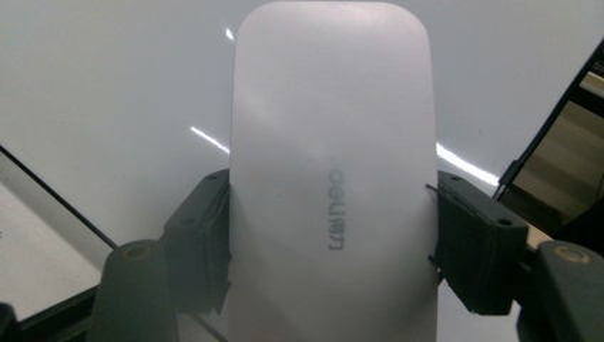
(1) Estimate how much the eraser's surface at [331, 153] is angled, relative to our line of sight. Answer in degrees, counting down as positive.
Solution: -9
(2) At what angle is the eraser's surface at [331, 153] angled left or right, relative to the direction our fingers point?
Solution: 0°
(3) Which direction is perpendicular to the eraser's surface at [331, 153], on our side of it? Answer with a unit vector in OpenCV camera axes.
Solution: (0.01, -0.11, -0.99)
